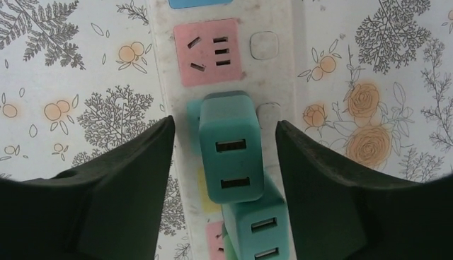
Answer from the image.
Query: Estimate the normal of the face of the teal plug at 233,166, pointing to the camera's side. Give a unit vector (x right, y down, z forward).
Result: [0.05, 0.39, -0.92]
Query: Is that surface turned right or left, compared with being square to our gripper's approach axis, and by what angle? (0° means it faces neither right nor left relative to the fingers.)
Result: 4° right.
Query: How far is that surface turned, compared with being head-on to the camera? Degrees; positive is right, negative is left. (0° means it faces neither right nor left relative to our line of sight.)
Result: 5
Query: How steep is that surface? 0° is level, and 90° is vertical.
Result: 6°.
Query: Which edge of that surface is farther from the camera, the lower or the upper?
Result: The lower edge.
